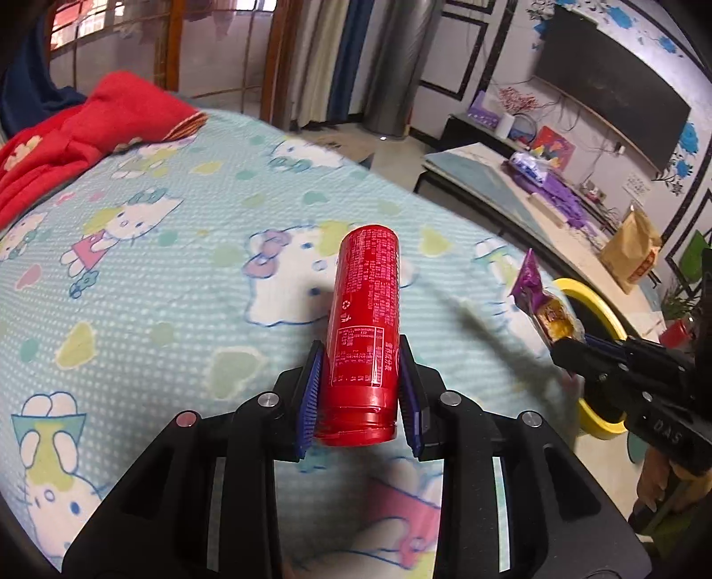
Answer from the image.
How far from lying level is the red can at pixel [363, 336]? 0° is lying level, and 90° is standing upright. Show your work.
Ends: lower [352, 447]; upper [373, 224]
Axis, upper to lower (right, down, forward): [-0.10, 0.86, -0.50]
Up: [0.21, -0.64, -0.74]
Result: 11 degrees

